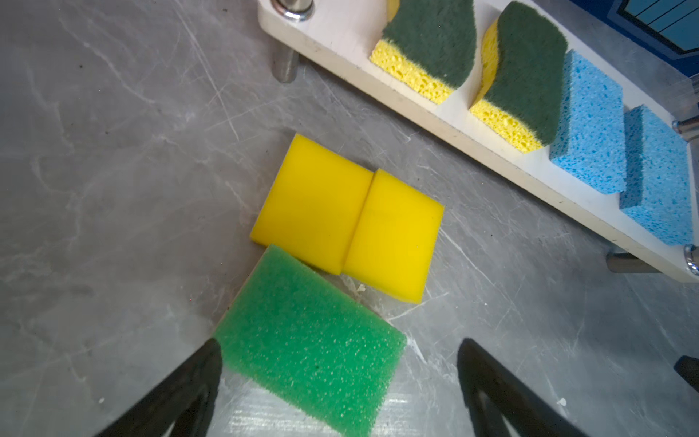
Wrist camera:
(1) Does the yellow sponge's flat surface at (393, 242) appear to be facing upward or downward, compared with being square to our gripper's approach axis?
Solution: up
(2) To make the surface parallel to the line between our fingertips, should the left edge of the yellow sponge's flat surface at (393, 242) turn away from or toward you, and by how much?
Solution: turn it 15 degrees away from me
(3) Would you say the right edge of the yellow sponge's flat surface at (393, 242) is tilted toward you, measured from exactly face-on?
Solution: nope
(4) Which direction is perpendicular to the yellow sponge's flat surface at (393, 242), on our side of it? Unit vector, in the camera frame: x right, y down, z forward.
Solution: [0.30, -0.18, -0.94]
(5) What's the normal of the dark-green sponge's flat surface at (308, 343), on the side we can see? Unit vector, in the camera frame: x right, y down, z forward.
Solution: [0.33, -0.17, -0.93]
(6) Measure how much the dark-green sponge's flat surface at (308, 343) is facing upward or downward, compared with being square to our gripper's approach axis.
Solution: 38 degrees up
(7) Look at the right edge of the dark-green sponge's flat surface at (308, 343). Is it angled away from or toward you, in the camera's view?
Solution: away
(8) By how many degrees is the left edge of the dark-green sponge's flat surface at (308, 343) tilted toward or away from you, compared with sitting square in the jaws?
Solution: 16 degrees toward
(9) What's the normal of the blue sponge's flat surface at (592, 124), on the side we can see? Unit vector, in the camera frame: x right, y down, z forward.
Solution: [0.32, -0.19, -0.93]
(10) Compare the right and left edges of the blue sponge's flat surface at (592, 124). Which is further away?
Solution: right
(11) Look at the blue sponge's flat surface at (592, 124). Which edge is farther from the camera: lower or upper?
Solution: upper
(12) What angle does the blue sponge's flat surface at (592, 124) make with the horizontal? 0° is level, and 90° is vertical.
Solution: 0 degrees
